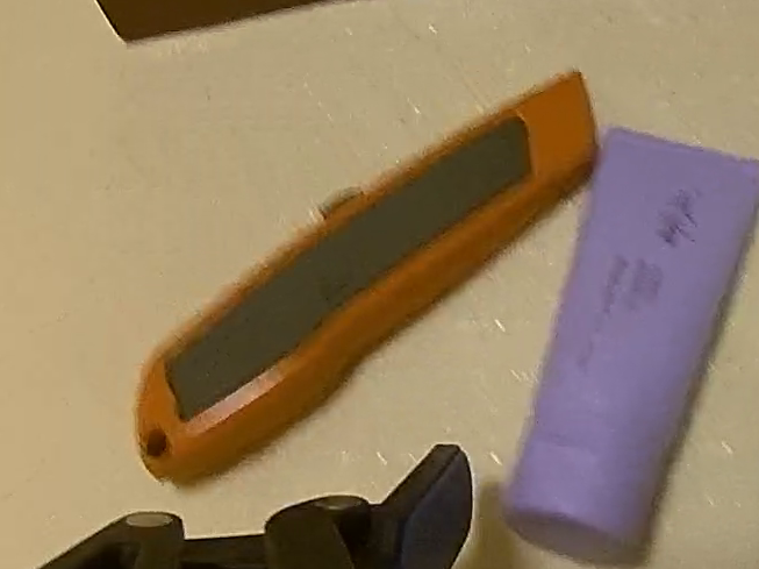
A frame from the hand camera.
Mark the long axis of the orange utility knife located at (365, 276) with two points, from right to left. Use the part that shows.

(596, 96) and (143, 462)

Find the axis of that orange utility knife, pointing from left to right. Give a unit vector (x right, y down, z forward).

[0.77, -0.62, 0.14]

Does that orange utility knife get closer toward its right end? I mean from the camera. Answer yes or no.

No

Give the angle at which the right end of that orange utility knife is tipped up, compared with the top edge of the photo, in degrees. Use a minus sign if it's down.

39

